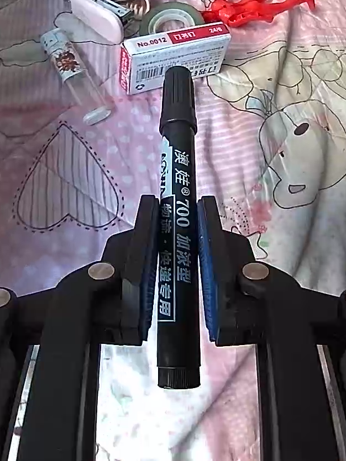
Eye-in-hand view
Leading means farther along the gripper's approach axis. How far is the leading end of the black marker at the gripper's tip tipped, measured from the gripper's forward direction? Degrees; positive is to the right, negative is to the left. 0
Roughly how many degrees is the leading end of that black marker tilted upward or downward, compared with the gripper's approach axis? 36° up
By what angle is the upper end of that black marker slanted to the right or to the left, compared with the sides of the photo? 0°
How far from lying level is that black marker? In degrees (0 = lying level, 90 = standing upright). 9°
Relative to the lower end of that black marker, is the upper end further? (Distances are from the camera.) Yes
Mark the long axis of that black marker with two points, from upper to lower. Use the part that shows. <177, 67> and <178, 388>
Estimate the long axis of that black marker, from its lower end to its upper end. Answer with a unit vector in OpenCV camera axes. (0.00, -0.94, 0.34)
